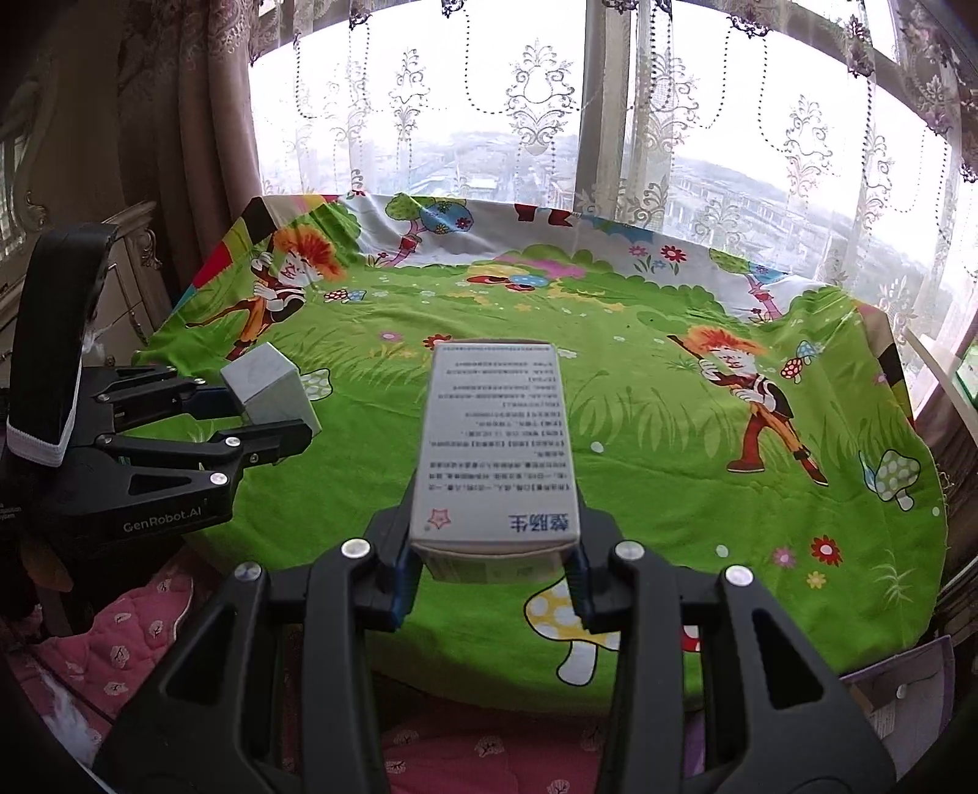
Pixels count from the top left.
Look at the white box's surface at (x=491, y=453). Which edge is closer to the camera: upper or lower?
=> Lower.
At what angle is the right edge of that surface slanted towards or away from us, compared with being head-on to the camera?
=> 3° towards.
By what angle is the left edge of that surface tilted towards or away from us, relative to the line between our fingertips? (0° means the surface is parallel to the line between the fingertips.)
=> 2° away.
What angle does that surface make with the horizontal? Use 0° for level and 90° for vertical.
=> 13°.
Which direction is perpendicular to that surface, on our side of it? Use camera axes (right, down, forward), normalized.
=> (-0.05, -0.60, -0.80)
